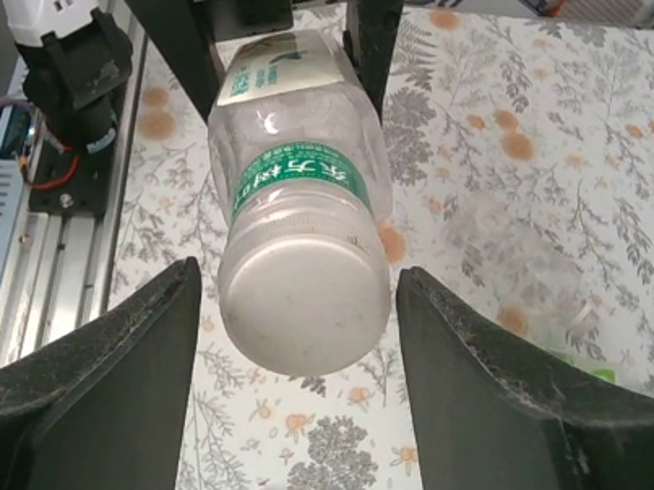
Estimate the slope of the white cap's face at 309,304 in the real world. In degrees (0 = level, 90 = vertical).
59 degrees.
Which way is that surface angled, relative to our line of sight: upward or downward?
Down.
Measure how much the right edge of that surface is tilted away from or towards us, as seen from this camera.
6 degrees away.
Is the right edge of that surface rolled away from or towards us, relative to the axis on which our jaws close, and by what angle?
5 degrees away.
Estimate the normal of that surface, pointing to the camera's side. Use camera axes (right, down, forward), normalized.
[0.11, 0.49, -0.86]
